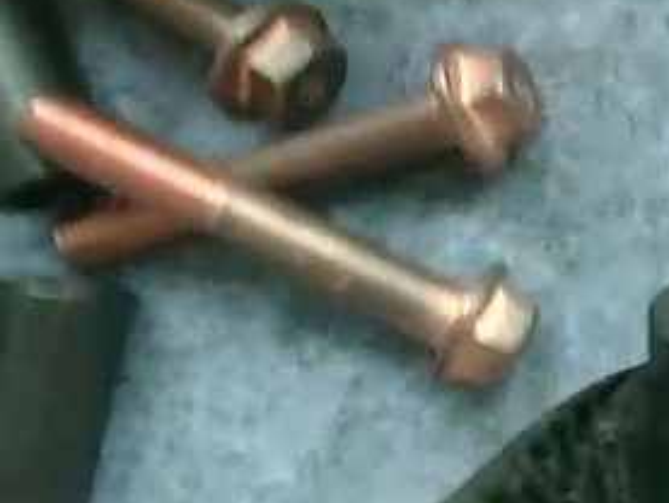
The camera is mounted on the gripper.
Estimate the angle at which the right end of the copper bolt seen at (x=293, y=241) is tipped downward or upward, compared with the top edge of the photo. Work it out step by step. Ends: right (x=521, y=351); left (x=26, y=112)
Result: 26 deg down
